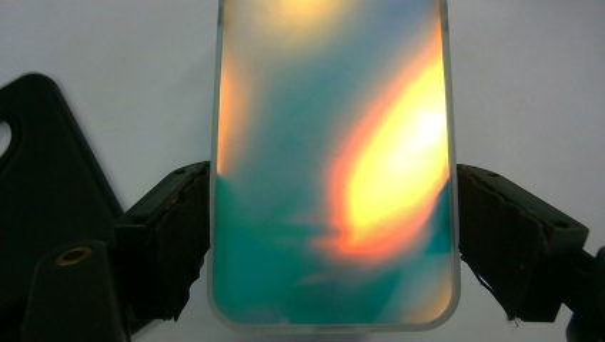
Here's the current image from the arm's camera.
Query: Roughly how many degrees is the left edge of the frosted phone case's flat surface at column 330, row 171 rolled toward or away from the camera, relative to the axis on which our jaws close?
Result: 0°
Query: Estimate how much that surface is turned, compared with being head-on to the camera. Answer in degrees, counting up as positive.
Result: 6
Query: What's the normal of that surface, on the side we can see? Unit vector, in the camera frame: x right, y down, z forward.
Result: (0.00, -0.11, -0.99)
